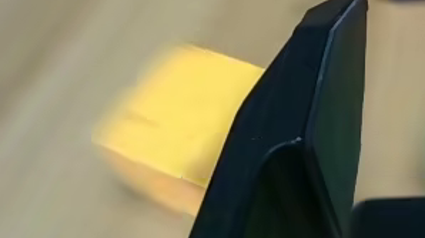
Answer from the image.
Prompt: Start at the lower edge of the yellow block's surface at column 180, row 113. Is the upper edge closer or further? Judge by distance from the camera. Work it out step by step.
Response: Normal (right, down, forward): x=-0.35, y=-0.52, z=-0.78
Result: Further.

